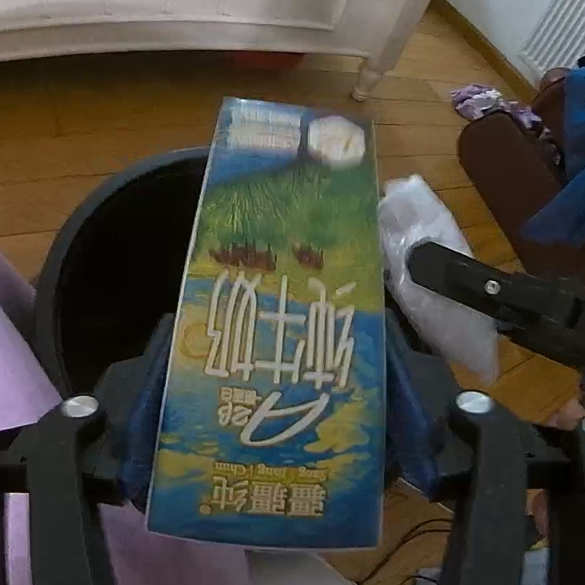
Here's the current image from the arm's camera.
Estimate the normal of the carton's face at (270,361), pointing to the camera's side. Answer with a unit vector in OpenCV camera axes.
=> x=0.13, y=-0.35, z=-0.93
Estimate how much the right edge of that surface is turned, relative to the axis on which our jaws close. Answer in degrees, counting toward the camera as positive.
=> -5
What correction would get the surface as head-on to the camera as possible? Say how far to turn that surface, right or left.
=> turn it 5° left
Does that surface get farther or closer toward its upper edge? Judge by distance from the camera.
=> farther
